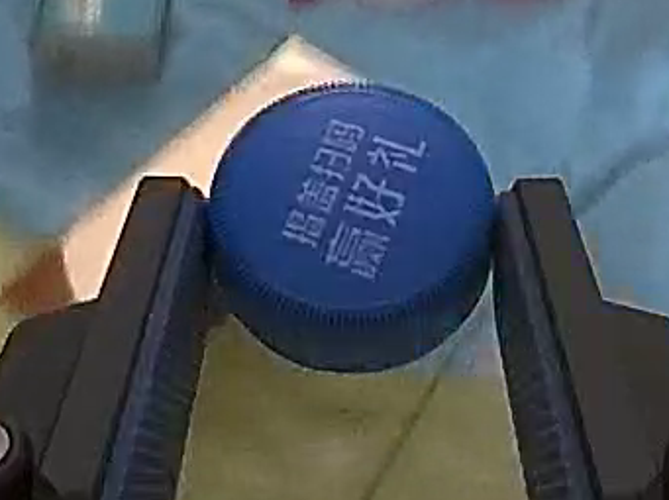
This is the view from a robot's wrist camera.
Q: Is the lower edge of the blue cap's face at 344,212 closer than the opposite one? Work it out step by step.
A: Normal (right, down, forward): [0.02, -0.37, -0.93]
Result: yes
